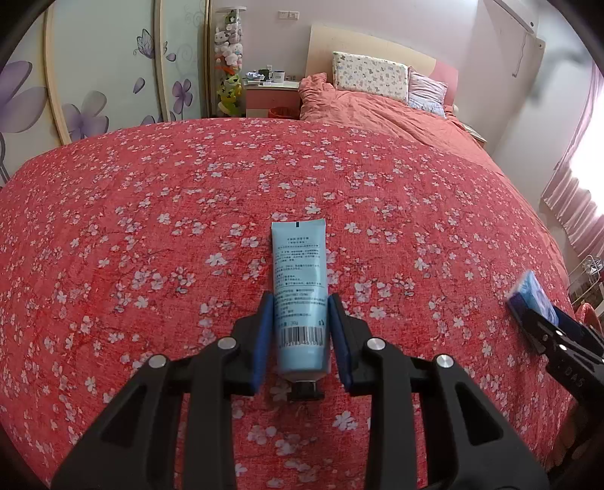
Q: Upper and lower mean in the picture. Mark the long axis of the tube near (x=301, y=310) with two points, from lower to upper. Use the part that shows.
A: (x=303, y=400) and (x=299, y=219)
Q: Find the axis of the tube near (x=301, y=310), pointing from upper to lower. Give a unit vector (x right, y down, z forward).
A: (0.02, 0.78, -0.63)
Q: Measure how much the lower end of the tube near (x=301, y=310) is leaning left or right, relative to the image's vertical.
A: Right by 1 deg
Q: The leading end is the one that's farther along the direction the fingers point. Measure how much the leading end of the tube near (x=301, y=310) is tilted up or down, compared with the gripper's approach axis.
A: Up by 36 deg
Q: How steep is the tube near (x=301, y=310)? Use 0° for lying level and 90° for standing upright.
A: 0 deg
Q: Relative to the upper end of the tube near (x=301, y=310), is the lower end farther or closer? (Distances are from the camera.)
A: Closer
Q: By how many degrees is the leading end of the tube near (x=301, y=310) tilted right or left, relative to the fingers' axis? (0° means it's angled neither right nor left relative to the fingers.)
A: Left by 1 deg
